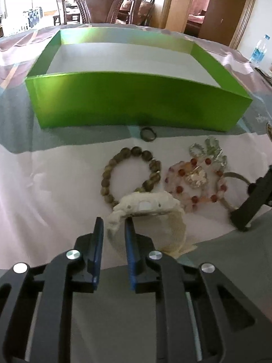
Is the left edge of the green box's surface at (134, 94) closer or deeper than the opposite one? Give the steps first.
Normal (right, down, forward): (0.14, 0.90, -0.41)
Result: Closer
